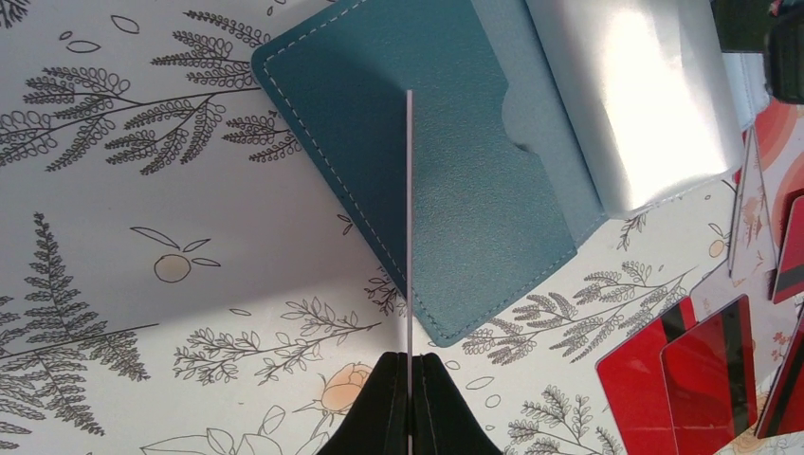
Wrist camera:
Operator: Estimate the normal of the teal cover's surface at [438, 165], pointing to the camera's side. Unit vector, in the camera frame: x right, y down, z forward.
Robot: (0.30, 0.24, -0.92)
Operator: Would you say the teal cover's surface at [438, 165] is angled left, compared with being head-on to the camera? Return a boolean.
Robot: False
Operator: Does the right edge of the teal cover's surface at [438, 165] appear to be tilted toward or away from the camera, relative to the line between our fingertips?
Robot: Away
